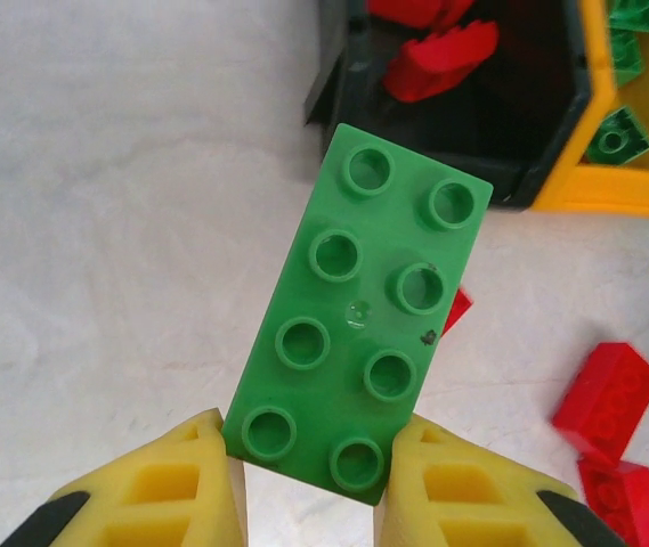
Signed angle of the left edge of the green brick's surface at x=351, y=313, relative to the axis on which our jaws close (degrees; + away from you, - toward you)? -3
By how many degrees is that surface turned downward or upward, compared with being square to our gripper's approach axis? Upward by 28 degrees
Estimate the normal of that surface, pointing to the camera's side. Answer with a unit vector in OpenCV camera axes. (0.08, -0.05, -1.00)
